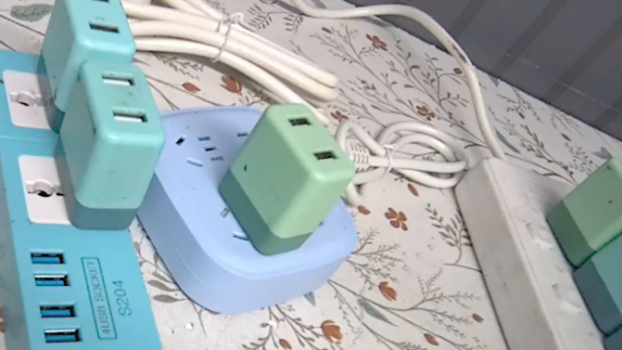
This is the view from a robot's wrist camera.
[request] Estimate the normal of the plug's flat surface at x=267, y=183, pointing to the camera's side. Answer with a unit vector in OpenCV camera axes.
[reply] x=-0.66, y=0.07, z=-0.75
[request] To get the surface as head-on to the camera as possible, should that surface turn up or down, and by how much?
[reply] Turn it 7 degrees up
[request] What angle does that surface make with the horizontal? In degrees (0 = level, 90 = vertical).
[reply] 89 degrees
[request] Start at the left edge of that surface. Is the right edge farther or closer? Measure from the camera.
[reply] Closer
